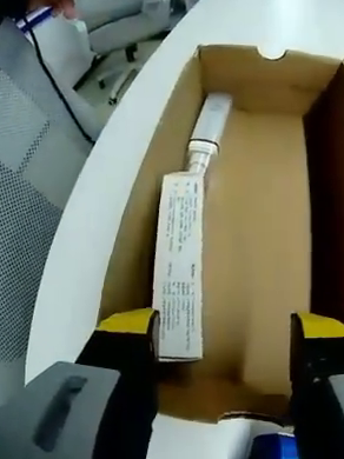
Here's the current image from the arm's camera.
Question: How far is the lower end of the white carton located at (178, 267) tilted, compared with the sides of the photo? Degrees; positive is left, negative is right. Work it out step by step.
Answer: Ends: lower (180, 361); upper (181, 173)
Result: 0

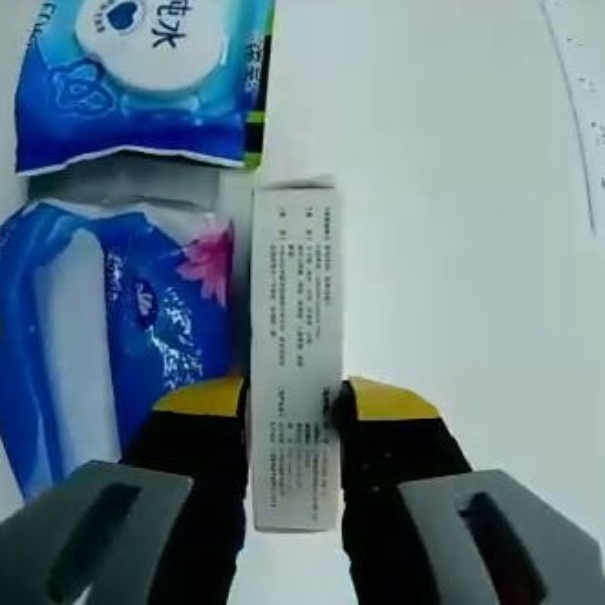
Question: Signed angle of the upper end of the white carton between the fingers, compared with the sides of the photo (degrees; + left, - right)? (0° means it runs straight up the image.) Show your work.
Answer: Ends: upper (299, 181); lower (292, 533)
Result: -1

